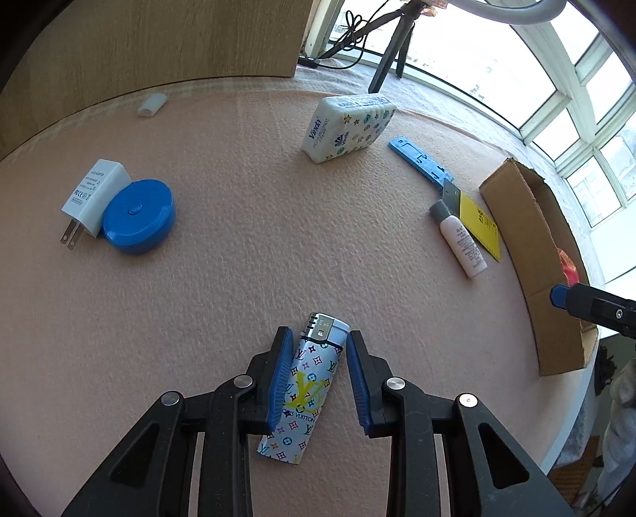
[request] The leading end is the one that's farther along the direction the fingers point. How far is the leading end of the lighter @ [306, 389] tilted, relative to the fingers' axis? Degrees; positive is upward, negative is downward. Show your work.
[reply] Ends: upper [328, 315]; lower [283, 462]
Axis, lower to upper (right, down, forward): x=0.28, y=-0.89, z=0.36
Fingers: x=-0.01, y=-0.21, z=0.98
Result: 56
